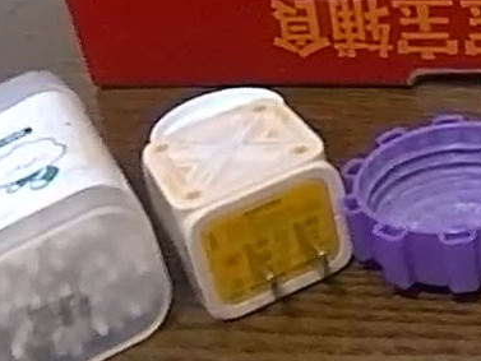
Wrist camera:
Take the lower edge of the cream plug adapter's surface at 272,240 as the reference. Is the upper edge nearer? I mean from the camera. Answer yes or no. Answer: Yes
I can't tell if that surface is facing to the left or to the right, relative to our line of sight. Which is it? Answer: Right
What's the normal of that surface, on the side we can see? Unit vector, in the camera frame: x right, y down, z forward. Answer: (0.31, 0.39, -0.87)
